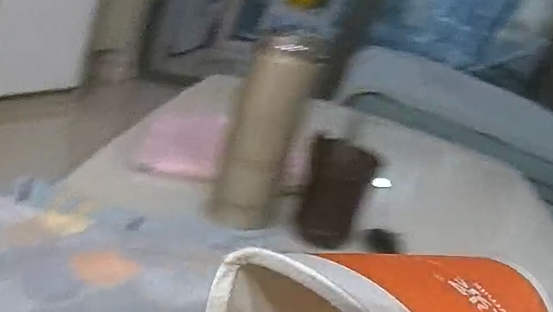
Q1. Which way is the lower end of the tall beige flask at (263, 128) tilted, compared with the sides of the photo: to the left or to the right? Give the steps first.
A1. Ends: lower (236, 227); upper (298, 32)
Result: Left.

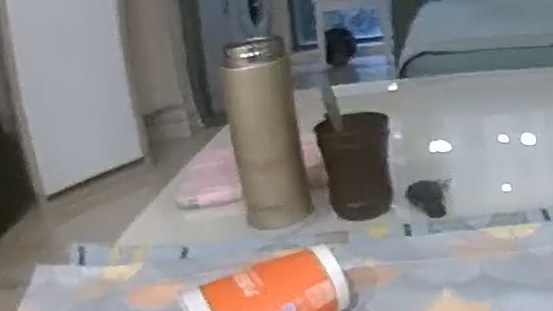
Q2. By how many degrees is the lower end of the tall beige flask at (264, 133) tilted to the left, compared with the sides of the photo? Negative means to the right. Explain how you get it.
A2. Ends: lower (278, 228); upper (255, 37)
Result: -7

